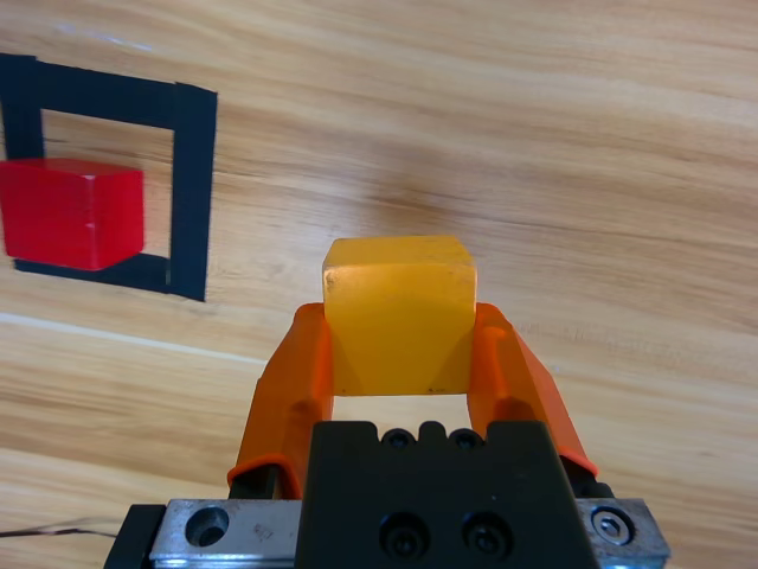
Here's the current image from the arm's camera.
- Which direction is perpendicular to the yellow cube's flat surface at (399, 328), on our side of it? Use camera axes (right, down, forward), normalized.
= x=-0.02, y=0.33, z=-0.94
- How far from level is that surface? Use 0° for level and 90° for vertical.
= 2 deg
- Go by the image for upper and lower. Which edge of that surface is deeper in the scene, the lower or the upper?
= Lower
